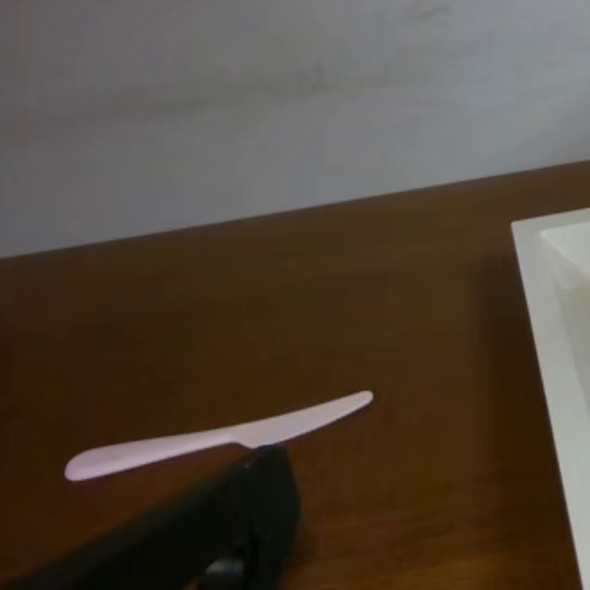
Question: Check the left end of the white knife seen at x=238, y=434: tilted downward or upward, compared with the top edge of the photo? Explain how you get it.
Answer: Ends: left x=65, y=469; right x=373, y=406
Result: downward

